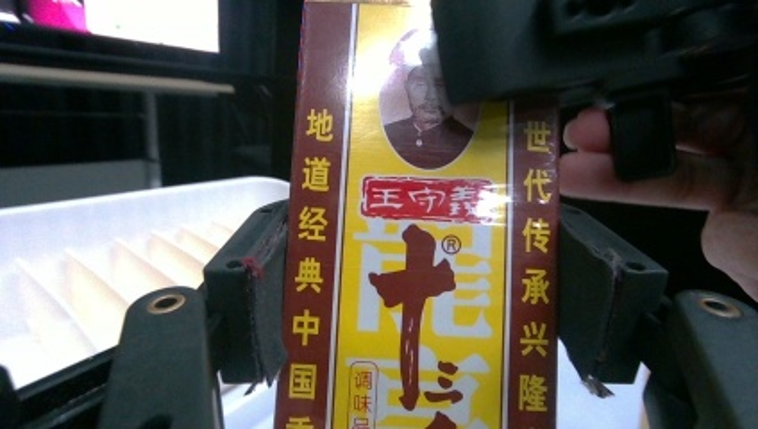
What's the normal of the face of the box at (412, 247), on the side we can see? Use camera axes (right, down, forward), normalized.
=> [-0.02, -0.10, -1.00]
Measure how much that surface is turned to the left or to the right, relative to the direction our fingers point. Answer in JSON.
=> {"direction": "left", "degrees": 1}
